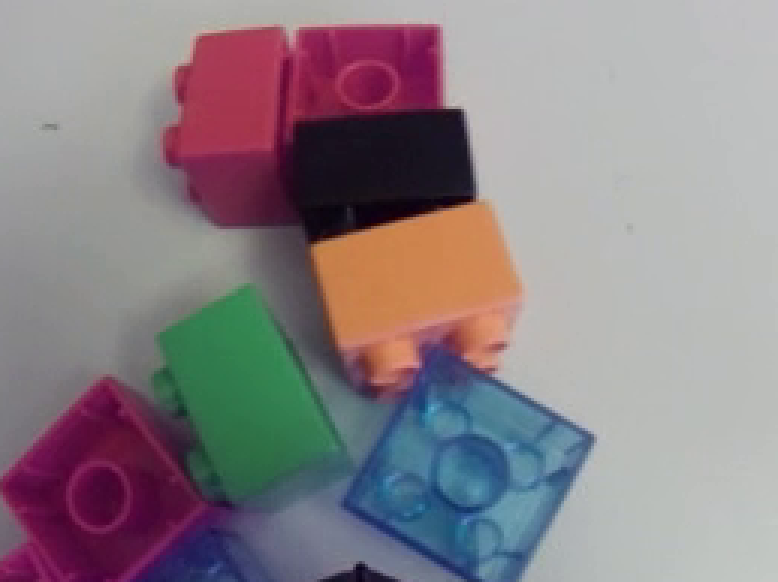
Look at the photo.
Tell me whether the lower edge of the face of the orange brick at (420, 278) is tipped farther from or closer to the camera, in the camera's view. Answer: closer to the camera
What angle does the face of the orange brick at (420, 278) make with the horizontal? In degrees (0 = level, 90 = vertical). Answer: 0°
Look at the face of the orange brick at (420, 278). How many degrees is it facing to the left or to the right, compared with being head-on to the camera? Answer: 0°
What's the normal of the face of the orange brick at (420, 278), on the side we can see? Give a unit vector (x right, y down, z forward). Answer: (-0.04, -0.36, -0.93)
